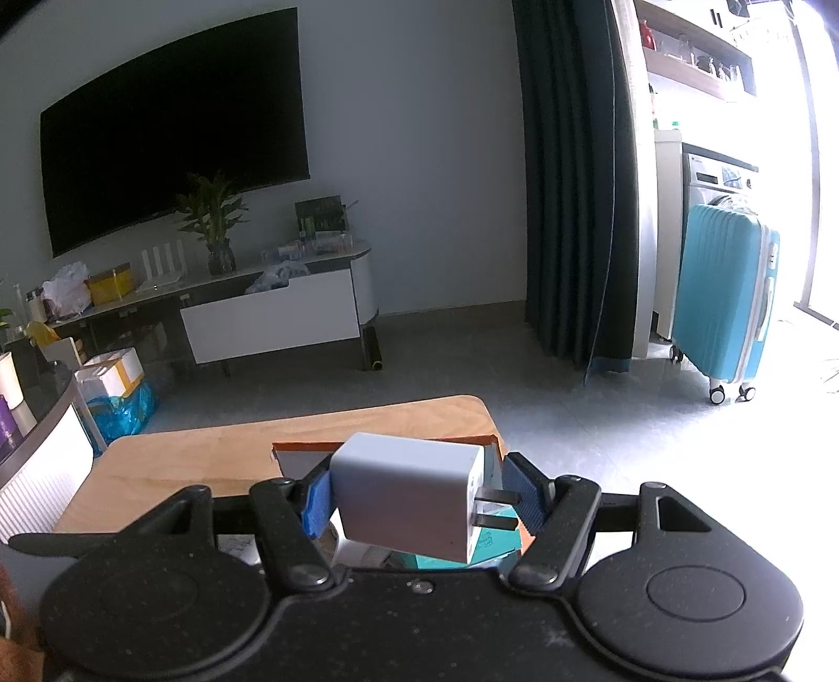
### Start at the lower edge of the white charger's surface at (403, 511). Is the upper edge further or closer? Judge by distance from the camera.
Closer.

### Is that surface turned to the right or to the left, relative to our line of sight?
To the left.

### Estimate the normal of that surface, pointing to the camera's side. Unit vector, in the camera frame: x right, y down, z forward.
(-0.29, 0.28, -0.92)

